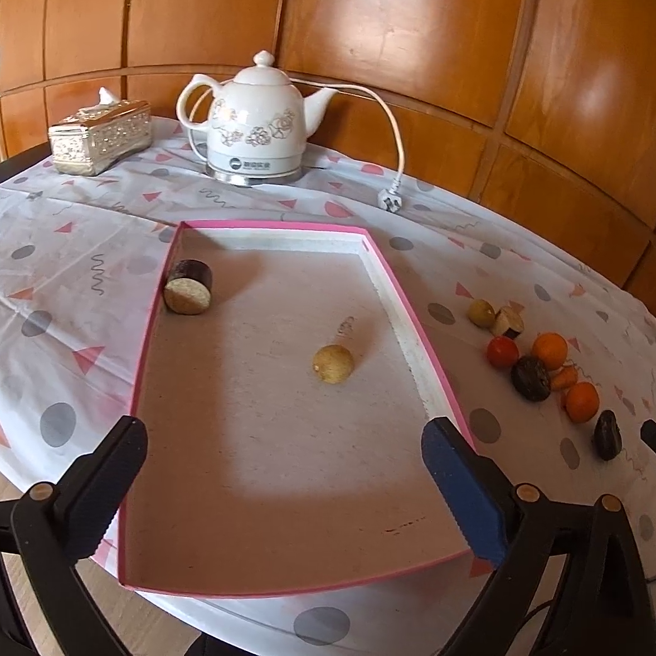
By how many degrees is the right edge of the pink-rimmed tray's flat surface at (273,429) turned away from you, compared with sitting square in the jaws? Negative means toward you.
6
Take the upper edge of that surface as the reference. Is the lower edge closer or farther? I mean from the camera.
Closer.
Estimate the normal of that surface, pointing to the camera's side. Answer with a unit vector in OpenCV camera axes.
x=0.21, y=-0.69, z=-0.69
